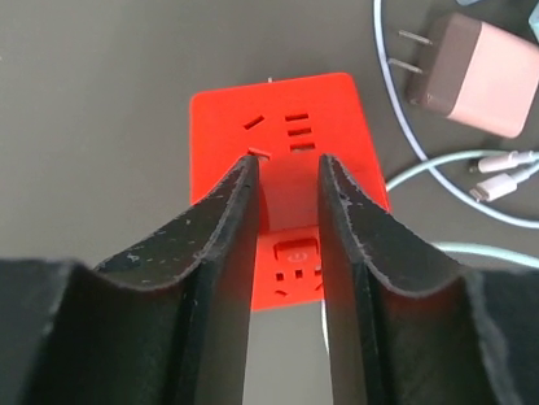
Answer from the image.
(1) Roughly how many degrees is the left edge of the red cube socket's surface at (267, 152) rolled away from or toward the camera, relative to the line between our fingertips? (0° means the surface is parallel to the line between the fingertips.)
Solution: away by 1 degree
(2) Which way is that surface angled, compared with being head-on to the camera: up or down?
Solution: up
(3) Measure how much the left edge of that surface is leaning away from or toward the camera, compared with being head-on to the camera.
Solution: away by 4 degrees
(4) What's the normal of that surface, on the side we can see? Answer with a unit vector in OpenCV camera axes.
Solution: x=-0.05, y=-0.43, z=-0.90
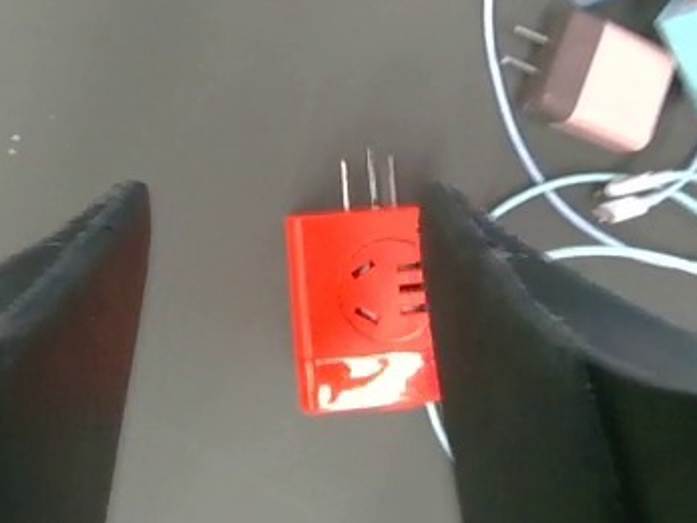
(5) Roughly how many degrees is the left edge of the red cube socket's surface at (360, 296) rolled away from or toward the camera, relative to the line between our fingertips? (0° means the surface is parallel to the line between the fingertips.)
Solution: toward by 3 degrees
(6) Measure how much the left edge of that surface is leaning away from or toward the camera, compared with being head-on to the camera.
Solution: toward by 8 degrees
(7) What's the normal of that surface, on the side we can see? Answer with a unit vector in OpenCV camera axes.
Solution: x=0.13, y=0.06, z=-0.99
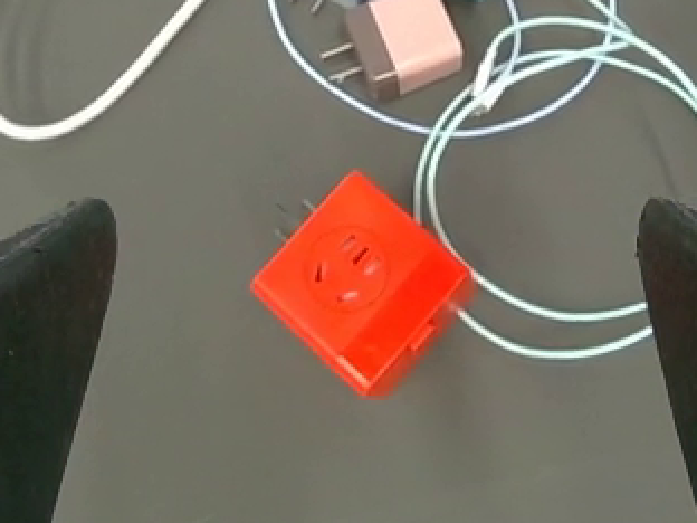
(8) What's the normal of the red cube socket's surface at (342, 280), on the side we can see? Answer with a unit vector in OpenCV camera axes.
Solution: x=-0.20, y=-0.20, z=-0.96
